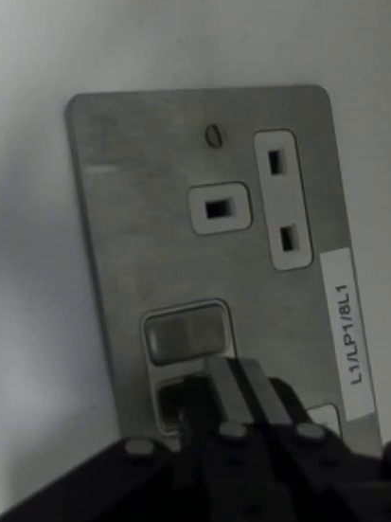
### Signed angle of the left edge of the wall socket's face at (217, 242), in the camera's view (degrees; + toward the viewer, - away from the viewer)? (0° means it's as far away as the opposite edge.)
34

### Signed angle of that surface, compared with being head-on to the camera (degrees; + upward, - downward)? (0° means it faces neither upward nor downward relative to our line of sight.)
9

